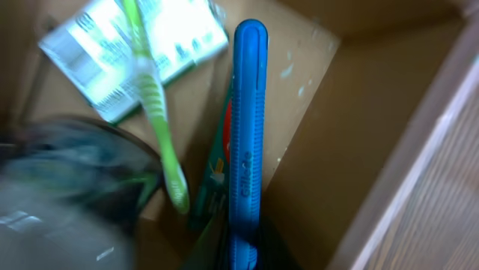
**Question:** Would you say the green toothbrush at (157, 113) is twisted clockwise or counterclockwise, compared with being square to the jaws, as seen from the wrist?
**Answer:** CCW

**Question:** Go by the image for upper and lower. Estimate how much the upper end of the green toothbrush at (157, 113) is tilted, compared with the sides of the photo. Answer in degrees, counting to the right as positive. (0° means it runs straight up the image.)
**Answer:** -15

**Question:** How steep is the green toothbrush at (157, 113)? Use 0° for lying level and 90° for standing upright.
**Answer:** 5°

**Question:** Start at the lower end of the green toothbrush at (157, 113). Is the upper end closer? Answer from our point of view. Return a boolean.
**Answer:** true

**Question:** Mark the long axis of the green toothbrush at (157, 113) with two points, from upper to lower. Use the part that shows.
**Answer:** (128, 0) and (183, 214)

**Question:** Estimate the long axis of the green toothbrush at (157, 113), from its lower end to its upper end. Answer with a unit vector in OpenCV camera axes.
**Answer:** x=-0.13, y=-0.93, z=-0.35

